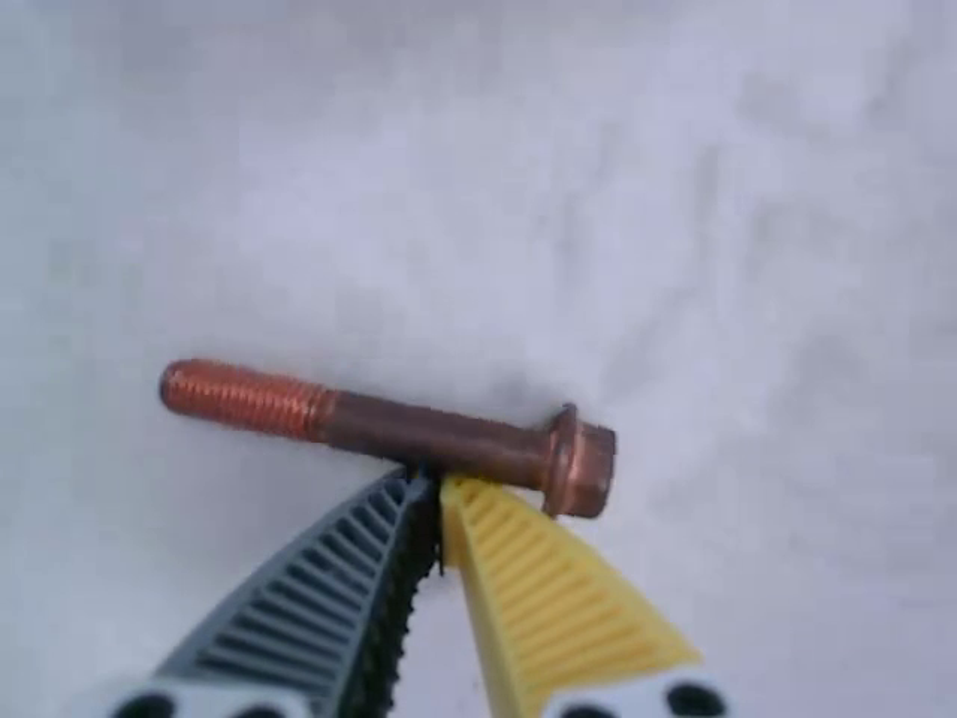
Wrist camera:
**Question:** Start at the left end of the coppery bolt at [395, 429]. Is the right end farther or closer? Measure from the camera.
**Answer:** Closer.

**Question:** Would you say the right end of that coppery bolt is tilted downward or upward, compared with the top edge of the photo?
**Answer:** Down.

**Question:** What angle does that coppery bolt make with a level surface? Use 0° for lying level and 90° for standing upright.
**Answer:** 7 deg.

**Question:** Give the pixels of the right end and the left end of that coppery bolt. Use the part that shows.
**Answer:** [614, 473] and [159, 384]

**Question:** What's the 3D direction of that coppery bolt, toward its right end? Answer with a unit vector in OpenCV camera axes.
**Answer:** x=0.98, y=0.17, z=-0.13

